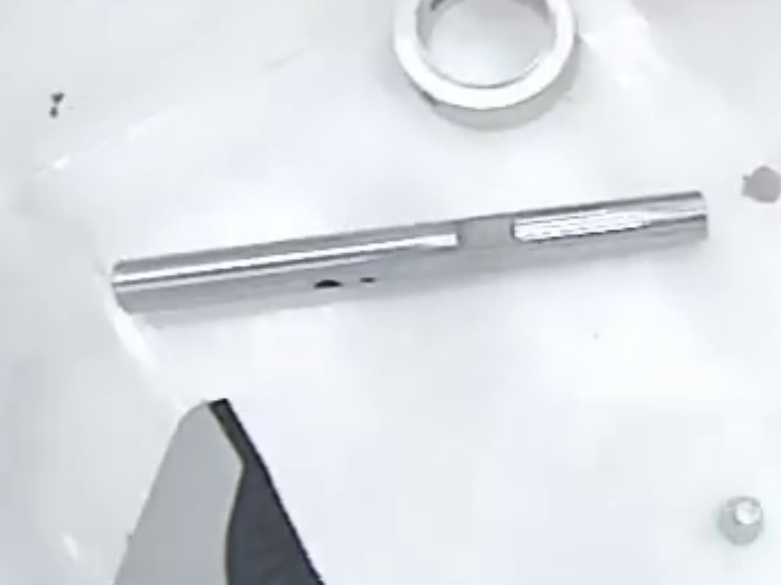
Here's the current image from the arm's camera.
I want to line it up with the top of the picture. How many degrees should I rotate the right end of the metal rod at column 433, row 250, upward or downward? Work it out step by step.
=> Ends: right column 708, row 214; left column 112, row 293
Result: Turn it 8° downward
